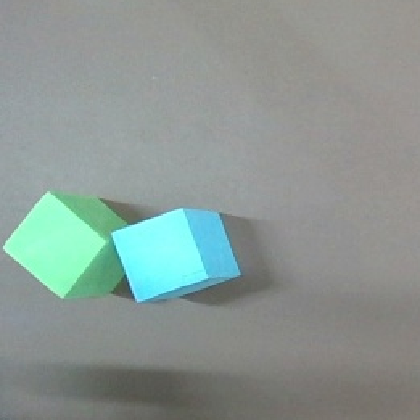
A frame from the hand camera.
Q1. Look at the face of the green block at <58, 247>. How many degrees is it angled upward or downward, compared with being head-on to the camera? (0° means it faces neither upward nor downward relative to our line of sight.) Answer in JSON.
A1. {"direction": "none", "degrees": 0}

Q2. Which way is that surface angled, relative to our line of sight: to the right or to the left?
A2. left

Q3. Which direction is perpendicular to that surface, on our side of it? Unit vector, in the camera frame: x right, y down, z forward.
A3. x=-0.46, y=-0.06, z=-0.89

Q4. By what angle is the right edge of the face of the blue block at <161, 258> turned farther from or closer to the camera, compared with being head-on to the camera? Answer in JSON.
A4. {"direction": "closer", "degrees": 28}

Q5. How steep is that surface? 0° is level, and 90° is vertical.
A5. 2°

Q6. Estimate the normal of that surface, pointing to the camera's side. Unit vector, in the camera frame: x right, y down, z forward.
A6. x=-0.42, y=-0.02, z=-0.91

